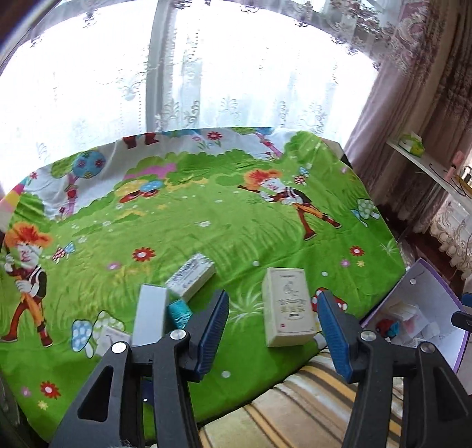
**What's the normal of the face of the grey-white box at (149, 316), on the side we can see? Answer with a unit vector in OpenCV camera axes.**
x=0.13, y=-0.72, z=-0.68

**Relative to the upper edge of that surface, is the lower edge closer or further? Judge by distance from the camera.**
Closer

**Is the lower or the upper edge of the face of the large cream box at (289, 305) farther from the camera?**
Upper

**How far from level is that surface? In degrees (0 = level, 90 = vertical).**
1°

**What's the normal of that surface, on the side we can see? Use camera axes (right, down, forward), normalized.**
x=0.07, y=-0.71, z=-0.70

